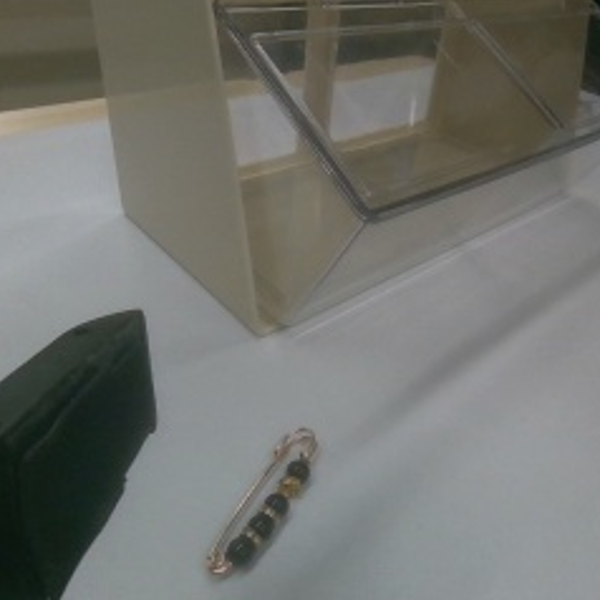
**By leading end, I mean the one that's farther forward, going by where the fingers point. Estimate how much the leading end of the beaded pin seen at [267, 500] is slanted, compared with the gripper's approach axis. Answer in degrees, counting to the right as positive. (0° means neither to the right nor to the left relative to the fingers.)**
24

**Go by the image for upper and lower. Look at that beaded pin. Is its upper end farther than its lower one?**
Yep

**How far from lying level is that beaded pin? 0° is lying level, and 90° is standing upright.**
2°

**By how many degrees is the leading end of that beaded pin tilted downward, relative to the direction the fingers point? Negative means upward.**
-16

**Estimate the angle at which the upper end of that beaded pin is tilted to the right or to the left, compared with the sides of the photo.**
33° to the right

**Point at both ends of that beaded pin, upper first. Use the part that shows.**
[311, 431] and [217, 577]

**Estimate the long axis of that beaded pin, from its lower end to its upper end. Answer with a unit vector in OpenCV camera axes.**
x=0.46, y=-0.51, z=0.73

